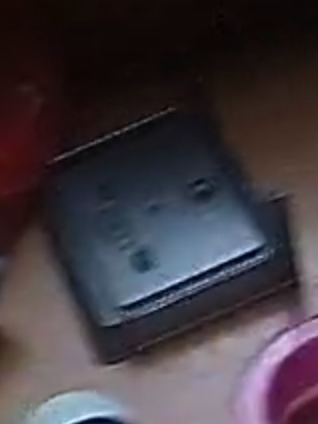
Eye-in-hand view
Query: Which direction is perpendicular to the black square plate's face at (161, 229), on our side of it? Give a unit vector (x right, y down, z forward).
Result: (-0.23, -0.70, -0.68)
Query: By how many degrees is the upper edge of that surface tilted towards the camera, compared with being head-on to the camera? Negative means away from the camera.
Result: -45
